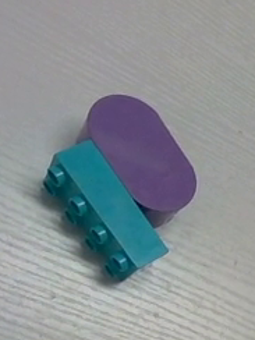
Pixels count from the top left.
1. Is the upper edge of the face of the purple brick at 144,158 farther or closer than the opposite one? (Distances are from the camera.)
Farther
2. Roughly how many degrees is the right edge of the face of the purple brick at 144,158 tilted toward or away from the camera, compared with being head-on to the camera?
16° away from the camera
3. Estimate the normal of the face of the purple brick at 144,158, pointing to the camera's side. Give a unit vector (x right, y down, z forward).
(0.23, -0.33, -0.92)
